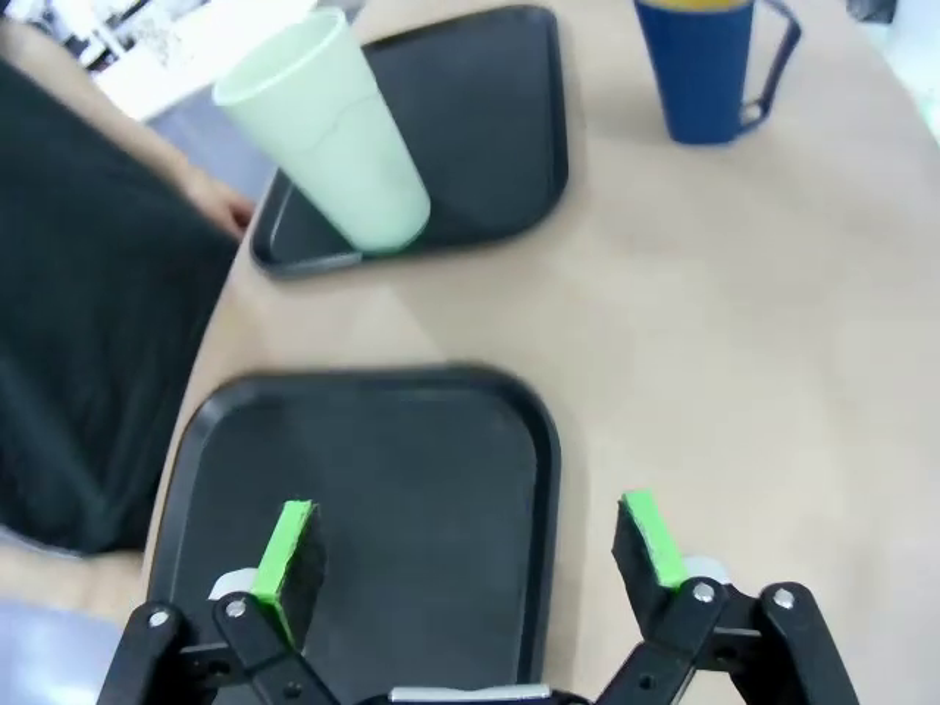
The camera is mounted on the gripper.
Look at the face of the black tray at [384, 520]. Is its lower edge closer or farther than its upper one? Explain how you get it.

Normal (right, down, forward): (-0.31, -0.45, -0.84)
Result: Closer.

